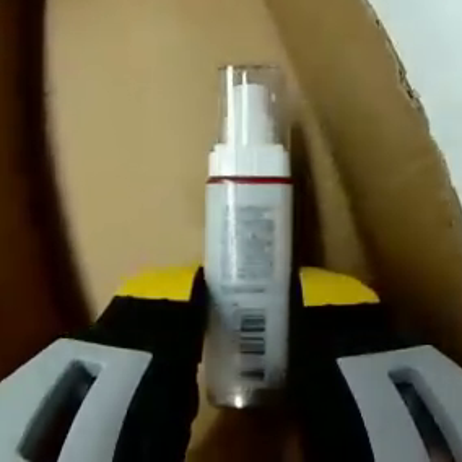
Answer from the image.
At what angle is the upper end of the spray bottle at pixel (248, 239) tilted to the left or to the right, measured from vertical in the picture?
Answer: 1° right.
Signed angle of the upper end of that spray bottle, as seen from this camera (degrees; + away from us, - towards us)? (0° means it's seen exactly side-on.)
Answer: 1
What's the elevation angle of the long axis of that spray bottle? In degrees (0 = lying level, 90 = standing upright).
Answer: 4°.
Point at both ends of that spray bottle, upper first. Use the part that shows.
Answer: (251, 67) and (244, 407)
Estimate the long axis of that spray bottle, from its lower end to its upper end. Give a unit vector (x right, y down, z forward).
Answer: [0.03, -1.00, 0.03]
